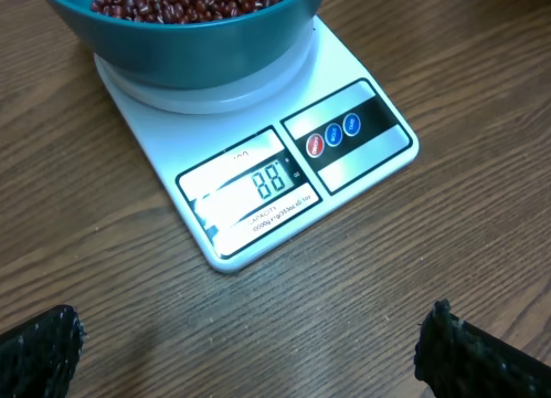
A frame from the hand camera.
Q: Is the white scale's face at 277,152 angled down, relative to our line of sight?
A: Nope
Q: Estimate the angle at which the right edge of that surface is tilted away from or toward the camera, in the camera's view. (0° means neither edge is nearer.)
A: 9° away from the camera
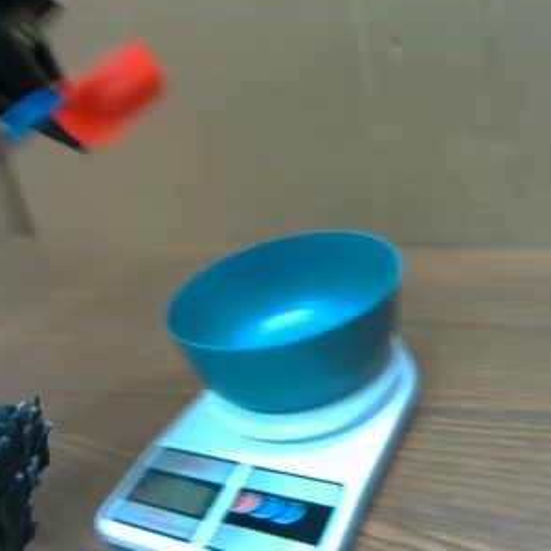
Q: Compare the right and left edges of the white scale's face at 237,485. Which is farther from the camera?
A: The left edge
